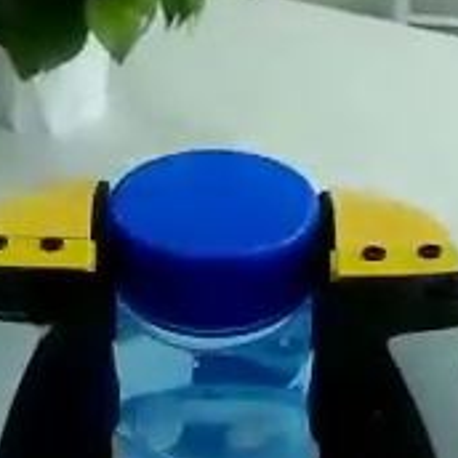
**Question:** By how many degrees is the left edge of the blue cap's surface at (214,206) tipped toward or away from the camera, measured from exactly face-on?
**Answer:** toward by 1°

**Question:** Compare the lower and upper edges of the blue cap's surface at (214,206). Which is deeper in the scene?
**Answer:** upper

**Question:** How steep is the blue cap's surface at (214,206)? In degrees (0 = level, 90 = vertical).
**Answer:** 8°

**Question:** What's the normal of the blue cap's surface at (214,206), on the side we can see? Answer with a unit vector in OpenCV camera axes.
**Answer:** (0.02, -0.69, -0.72)

